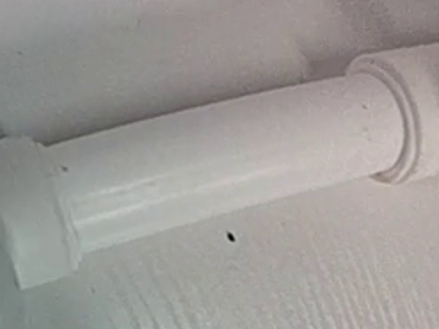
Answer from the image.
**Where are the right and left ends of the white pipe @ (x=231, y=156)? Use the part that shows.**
(x=400, y=109) and (x=64, y=208)

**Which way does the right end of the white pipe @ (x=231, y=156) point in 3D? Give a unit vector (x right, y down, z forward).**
(0.90, -0.28, 0.34)

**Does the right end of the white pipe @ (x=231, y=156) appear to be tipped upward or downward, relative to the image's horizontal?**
Upward

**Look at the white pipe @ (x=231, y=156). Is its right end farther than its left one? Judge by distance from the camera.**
Yep

